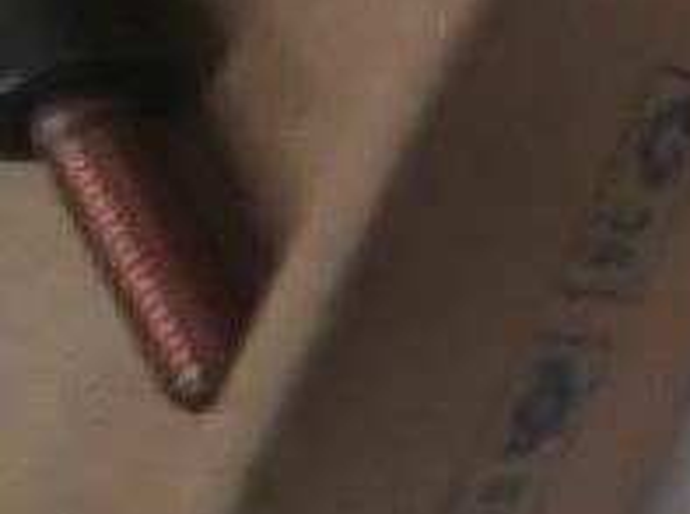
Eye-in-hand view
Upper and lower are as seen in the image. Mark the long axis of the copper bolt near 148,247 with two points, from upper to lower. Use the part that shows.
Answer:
68,94 and 226,397
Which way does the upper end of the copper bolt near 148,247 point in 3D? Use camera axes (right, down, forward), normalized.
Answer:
[-0.43, -0.83, 0.37]
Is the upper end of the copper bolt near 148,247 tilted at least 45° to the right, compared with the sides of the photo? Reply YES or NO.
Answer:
NO
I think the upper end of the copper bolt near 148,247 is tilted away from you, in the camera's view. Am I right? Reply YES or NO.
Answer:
YES
